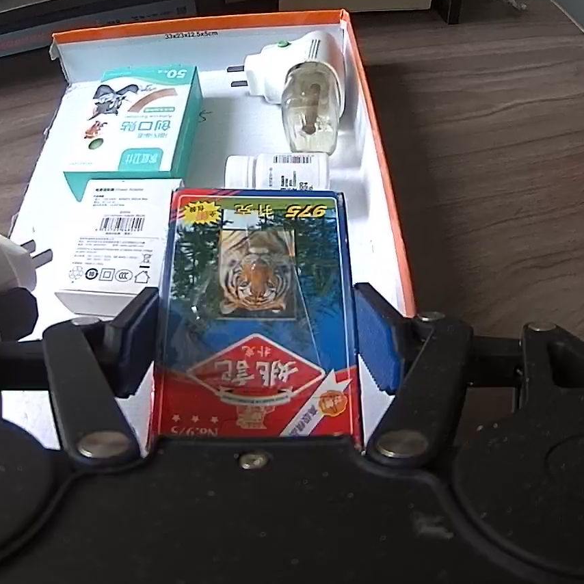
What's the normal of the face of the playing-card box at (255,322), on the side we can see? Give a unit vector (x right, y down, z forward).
x=0.07, y=-0.41, z=-0.91
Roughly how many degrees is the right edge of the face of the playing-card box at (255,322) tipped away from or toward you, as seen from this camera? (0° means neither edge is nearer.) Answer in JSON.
{"direction": "away", "degrees": 1}
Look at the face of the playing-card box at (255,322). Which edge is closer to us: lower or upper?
the lower edge
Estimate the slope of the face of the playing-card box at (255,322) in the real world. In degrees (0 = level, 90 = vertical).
7°
